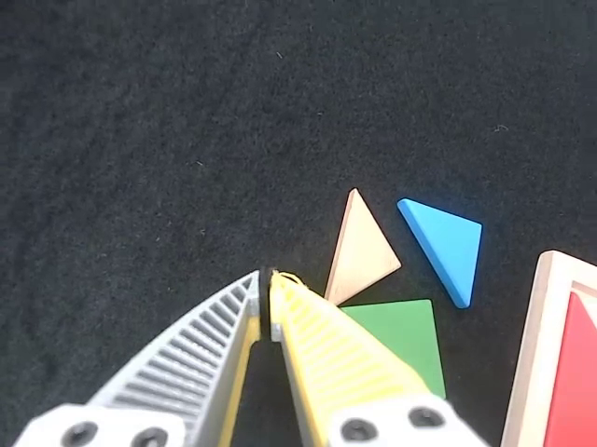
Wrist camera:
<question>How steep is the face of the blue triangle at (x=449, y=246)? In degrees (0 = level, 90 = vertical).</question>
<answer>3°</answer>
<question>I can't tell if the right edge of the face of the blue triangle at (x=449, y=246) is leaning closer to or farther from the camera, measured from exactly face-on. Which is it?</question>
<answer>farther from the camera</answer>
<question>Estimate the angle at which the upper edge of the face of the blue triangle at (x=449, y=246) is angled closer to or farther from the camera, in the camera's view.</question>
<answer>farther from the camera by 11°</answer>
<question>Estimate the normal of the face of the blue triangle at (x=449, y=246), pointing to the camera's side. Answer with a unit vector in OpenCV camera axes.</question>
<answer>[0.12, -0.21, -0.97]</answer>
